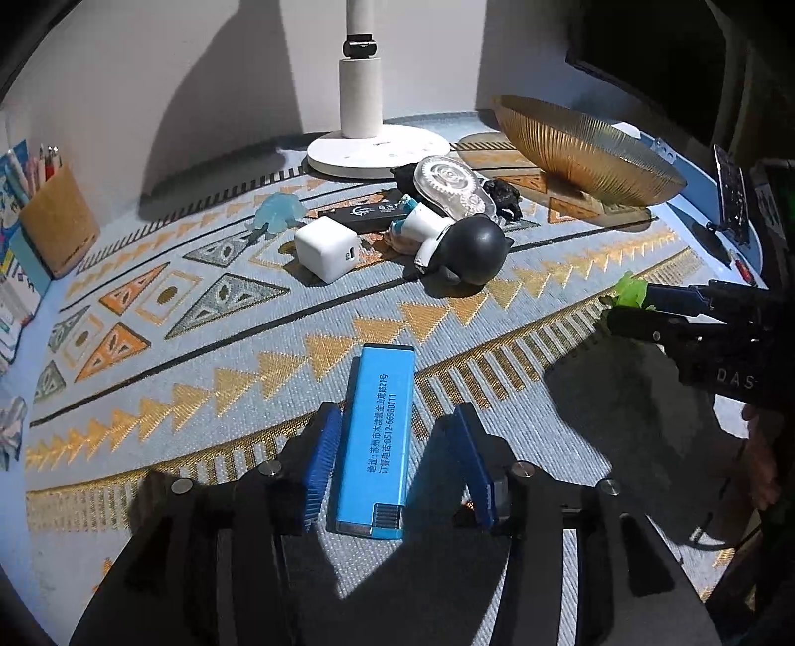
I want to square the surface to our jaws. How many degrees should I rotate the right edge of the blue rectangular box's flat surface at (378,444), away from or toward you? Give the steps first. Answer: Normal (right, down, forward): x=0.02, y=-0.61, z=-0.79
Line between the fingertips: x=1.00, y=0.01, z=0.02
Result: 0°
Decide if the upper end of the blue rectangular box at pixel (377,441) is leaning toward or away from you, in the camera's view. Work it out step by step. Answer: Ends: upper (389,344); lower (366,537)
Axis, lower to upper (right, down, forward): x=0.09, y=-0.79, z=0.61
Result: Away from me
